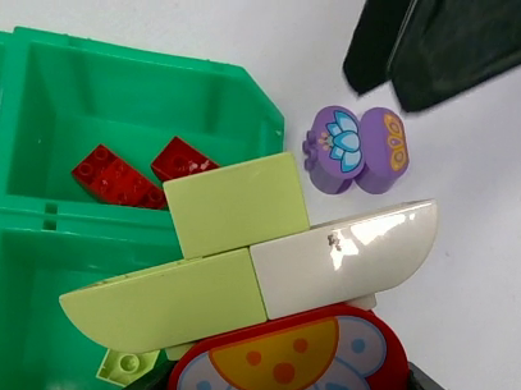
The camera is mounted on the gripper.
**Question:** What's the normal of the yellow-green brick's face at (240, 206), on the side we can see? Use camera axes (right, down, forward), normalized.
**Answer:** (-0.01, 0.02, -1.00)

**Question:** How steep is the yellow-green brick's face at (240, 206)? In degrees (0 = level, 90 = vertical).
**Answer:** 26°

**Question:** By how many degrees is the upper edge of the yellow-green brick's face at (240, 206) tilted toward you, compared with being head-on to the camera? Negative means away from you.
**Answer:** 3

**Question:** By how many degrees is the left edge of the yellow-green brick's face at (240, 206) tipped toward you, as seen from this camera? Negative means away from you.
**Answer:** -3

